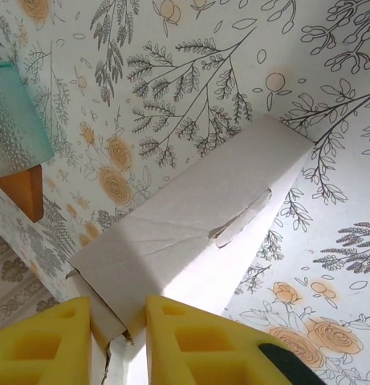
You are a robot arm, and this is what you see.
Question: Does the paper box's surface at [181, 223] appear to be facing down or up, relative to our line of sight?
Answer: Up.

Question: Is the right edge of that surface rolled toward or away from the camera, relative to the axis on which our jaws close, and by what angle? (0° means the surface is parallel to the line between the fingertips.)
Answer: Away by 6°.

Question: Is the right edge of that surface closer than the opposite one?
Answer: No.

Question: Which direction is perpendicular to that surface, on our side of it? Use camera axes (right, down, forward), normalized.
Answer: (0.27, -0.59, -0.76)

